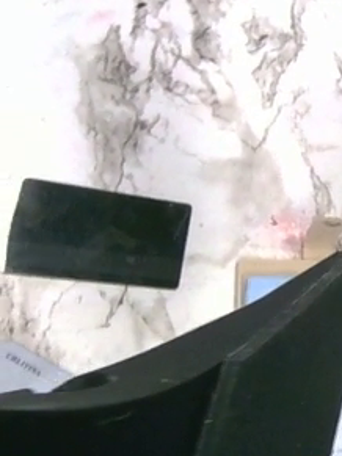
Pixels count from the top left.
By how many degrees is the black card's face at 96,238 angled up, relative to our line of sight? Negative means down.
11
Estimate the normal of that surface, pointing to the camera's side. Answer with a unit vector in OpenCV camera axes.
x=0.11, y=-0.21, z=-0.97
